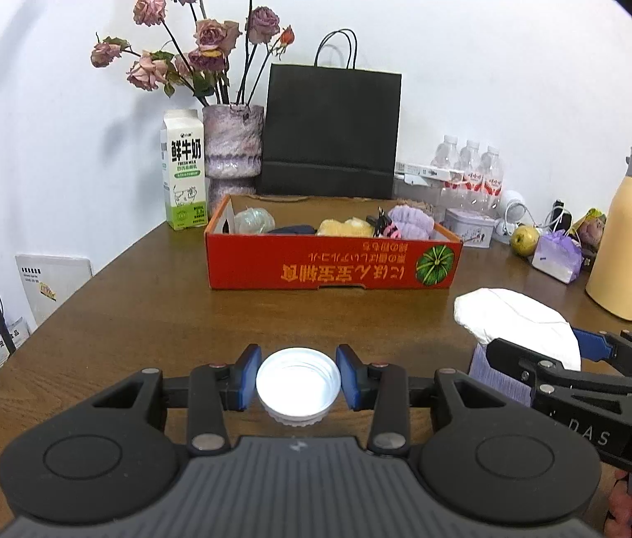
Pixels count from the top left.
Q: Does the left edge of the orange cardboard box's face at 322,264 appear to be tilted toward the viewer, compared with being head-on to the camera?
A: yes
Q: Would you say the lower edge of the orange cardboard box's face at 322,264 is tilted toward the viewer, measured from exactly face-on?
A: no
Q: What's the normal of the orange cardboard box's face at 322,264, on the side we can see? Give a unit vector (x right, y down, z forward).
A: (0.15, 0.47, -0.87)
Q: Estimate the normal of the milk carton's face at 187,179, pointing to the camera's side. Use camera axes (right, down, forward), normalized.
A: (0.61, 0.36, -0.71)
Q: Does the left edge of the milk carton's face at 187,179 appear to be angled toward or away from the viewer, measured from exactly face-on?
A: toward
